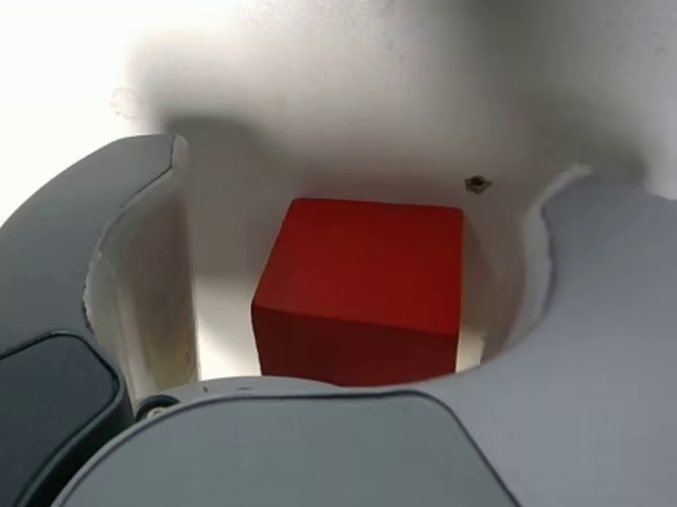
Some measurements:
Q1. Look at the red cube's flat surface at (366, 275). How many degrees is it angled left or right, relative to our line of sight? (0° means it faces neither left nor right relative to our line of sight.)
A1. right by 3°

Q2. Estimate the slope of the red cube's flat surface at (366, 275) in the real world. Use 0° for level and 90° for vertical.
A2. 90°

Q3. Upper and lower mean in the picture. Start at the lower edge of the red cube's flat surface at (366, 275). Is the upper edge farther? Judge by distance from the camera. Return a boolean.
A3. true

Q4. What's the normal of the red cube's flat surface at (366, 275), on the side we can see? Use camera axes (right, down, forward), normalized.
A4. (0.00, -0.77, -0.64)

